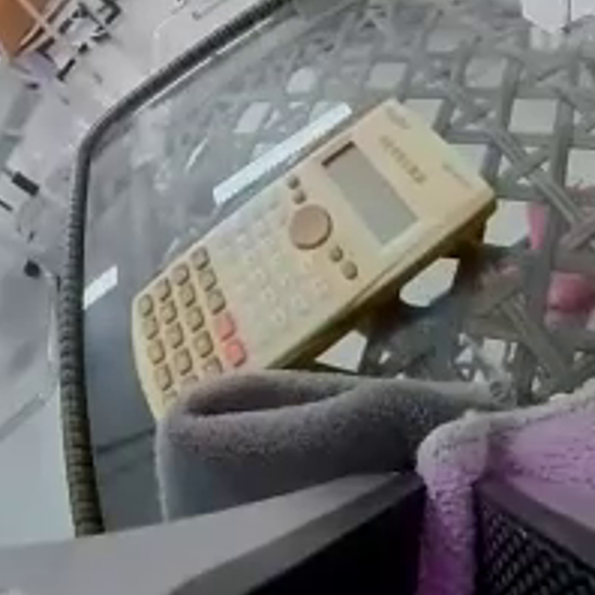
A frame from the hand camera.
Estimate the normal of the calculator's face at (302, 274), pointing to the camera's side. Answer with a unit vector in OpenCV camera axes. (-0.52, -0.37, -0.77)
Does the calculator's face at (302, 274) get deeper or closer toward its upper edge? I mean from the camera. Deeper.
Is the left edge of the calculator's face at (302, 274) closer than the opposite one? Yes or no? No.
